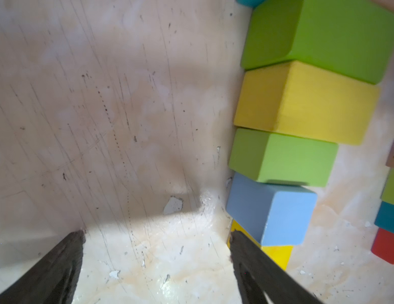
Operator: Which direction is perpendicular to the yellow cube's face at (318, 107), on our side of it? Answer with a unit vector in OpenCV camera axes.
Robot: x=0.46, y=0.24, z=-0.86
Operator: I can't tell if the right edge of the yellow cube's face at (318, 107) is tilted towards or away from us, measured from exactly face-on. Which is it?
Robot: away from us
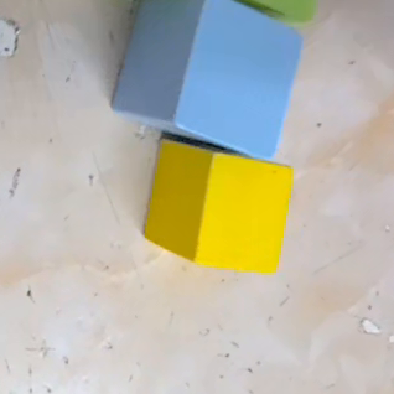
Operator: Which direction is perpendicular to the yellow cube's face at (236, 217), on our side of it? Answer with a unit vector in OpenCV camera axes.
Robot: x=0.52, y=0.25, z=-0.82
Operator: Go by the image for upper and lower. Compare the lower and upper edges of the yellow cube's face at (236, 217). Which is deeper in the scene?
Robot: the lower edge
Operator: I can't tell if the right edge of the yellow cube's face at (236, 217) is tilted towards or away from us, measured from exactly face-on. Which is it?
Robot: away from us
